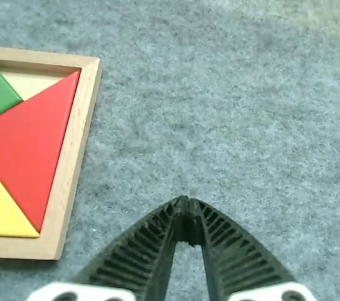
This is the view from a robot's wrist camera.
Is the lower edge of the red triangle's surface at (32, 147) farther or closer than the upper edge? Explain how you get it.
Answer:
Normal (right, down, forward): [0.01, -0.36, -0.93]
Result: Closer
